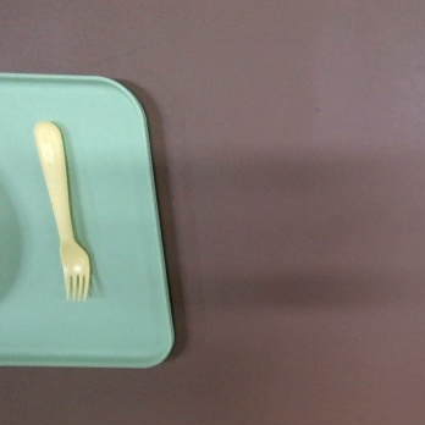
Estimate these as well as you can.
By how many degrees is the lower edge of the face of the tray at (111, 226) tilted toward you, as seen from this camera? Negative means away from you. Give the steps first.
Normal (right, down, forward): x=-0.34, y=0.16, z=-0.93
Result: -13
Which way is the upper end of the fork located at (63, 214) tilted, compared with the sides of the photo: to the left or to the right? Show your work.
Ends: upper (44, 121); lower (81, 300)
Result: left
